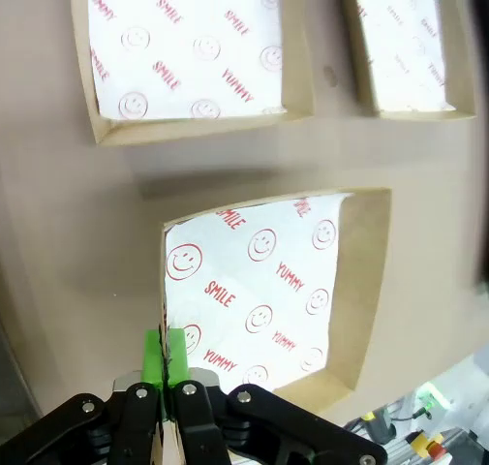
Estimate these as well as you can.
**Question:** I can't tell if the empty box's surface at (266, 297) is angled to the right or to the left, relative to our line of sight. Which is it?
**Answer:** right

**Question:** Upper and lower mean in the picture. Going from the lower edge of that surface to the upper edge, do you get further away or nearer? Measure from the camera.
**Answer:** nearer

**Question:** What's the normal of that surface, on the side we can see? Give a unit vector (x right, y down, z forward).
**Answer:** x=0.55, y=0.25, z=-0.80

